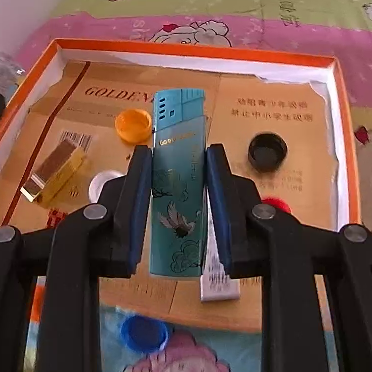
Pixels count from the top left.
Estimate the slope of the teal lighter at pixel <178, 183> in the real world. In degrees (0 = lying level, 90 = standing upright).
20°

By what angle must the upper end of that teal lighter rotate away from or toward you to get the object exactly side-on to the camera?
turn it 6° toward me

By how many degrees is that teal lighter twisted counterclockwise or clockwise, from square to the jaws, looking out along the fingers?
0°

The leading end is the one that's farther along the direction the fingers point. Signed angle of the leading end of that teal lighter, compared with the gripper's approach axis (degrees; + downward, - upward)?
-49

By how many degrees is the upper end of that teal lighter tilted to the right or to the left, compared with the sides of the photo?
0°

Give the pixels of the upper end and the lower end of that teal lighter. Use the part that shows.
<178, 88> and <178, 277>

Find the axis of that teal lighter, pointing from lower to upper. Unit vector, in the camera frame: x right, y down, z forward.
x=-0.01, y=-1.00, z=0.09

